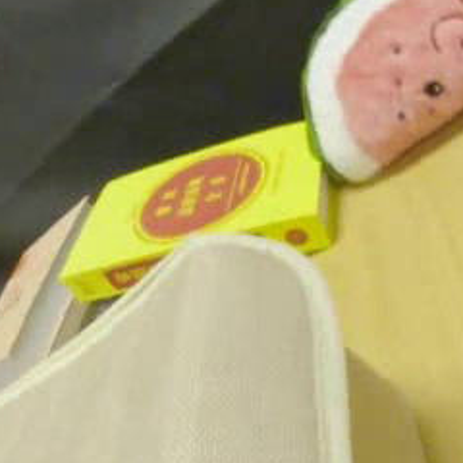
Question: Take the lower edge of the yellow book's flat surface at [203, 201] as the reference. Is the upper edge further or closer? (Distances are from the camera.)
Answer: further

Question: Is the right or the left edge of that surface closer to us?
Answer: right

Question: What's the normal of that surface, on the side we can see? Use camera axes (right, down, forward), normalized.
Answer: [-0.46, -0.68, -0.57]

